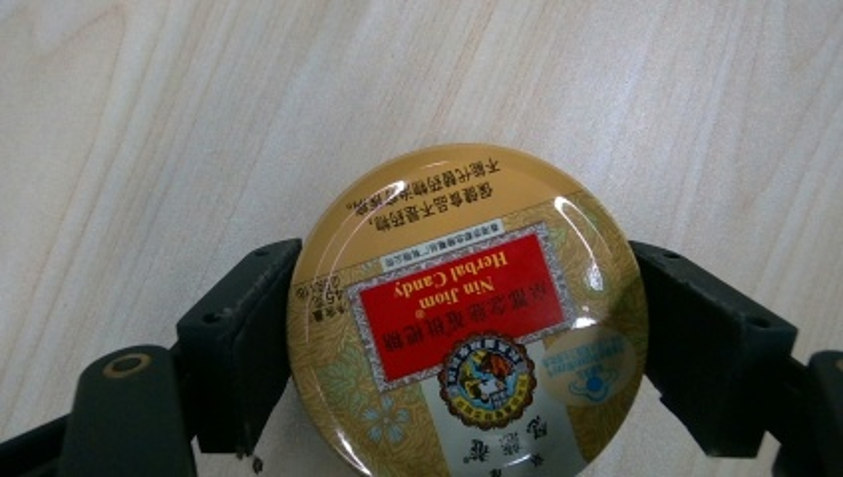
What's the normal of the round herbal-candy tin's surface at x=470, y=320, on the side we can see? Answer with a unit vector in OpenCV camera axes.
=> (0.04, -0.08, -1.00)
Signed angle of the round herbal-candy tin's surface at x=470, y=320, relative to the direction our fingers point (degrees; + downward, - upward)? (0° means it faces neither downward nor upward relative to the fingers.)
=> -22
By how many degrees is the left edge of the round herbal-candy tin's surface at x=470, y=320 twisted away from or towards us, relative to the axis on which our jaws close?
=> 2° towards.
